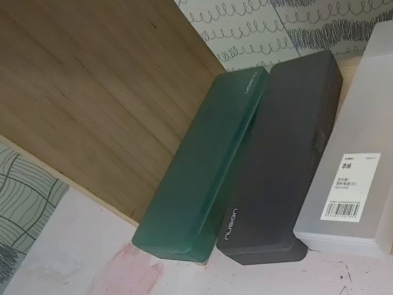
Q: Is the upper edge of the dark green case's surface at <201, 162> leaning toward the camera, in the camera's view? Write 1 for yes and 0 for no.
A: 0
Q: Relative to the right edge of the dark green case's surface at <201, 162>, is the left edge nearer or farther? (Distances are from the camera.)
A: Farther.
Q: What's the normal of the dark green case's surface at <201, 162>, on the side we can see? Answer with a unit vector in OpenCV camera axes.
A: x=-0.64, y=-0.62, z=-0.45
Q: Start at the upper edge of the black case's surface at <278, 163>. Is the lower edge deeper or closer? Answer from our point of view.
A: Closer.
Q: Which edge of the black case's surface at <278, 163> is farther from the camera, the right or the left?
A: Left.
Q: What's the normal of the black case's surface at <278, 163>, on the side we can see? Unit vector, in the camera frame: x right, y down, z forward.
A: x=-0.64, y=-0.62, z=-0.46
